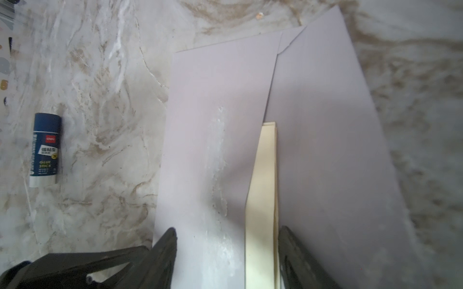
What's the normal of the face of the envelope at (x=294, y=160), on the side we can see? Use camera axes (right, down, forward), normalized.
x=-0.43, y=-0.06, z=-0.90

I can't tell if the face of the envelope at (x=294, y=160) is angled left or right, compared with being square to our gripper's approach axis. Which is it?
Left

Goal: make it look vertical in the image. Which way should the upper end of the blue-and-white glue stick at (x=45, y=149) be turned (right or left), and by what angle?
Turn it left by 1°

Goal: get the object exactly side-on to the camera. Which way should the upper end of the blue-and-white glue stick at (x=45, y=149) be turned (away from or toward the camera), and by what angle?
0°

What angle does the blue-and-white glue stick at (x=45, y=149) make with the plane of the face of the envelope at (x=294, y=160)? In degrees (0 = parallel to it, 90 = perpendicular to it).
3°

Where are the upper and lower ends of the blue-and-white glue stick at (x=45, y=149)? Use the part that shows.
(x=46, y=113) and (x=44, y=186)

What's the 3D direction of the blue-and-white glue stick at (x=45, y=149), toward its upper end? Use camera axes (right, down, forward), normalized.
x=-0.01, y=-1.00, z=0.02

